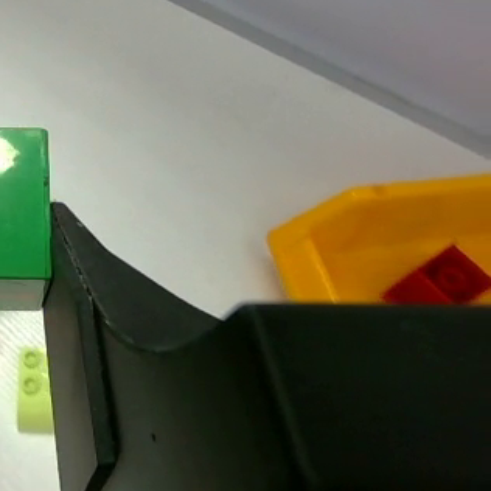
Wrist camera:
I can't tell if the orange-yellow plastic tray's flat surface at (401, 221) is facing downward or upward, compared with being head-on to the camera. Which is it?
down
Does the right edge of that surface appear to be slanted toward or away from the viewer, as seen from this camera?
away
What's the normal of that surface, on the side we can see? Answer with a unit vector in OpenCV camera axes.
[0.27, 0.88, -0.40]
